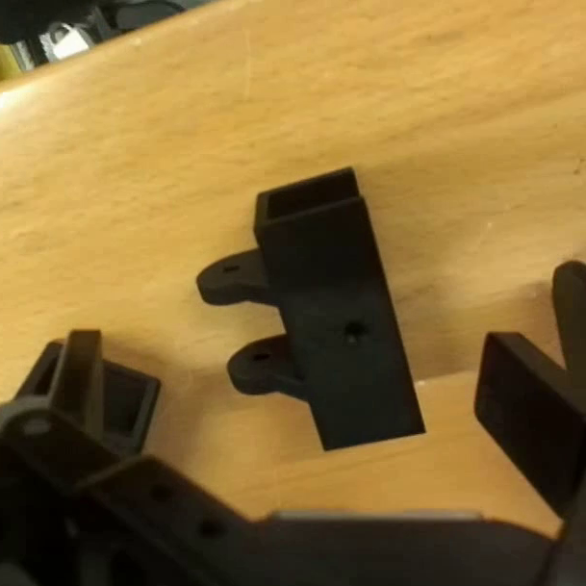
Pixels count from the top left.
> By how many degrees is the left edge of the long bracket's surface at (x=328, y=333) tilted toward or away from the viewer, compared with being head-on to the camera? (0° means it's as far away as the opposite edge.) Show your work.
Normal (right, down, forward): [-0.09, 0.42, -0.90]
Result: Away from the viewer by 3°.
